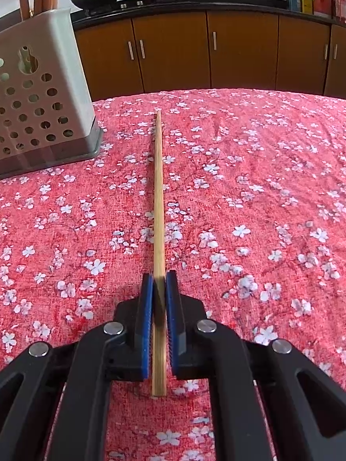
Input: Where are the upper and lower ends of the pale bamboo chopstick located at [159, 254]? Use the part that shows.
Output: [158, 111] and [160, 396]
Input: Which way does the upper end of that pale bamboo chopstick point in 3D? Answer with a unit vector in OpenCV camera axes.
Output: (-0.04, -0.79, 0.61)
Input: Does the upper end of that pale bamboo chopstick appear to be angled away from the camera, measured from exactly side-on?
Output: yes
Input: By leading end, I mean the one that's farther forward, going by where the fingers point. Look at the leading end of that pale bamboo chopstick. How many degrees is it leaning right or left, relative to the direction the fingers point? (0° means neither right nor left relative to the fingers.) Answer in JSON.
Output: {"direction": "left", "degrees": 1}
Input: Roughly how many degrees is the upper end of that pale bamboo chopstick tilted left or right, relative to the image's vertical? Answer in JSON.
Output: {"direction": "none", "degrees": 0}
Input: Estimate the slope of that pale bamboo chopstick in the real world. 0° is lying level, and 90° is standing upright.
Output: 0 deg
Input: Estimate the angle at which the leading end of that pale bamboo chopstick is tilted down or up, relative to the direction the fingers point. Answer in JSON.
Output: {"direction": "up", "degrees": 35}
